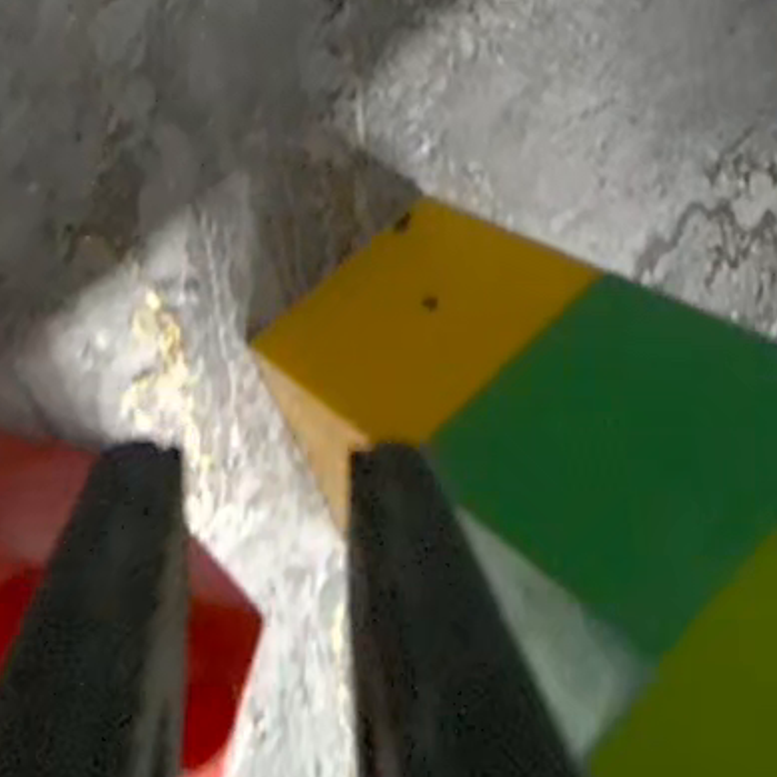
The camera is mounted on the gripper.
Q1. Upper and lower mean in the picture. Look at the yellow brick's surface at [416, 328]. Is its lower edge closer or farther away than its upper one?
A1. Closer.

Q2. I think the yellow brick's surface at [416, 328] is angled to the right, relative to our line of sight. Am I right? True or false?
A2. False.

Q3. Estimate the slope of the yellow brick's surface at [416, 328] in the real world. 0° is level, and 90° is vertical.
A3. 83°.

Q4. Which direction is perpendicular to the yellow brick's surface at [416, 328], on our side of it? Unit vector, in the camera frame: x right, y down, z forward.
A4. x=-0.39, y=-0.66, z=-0.64

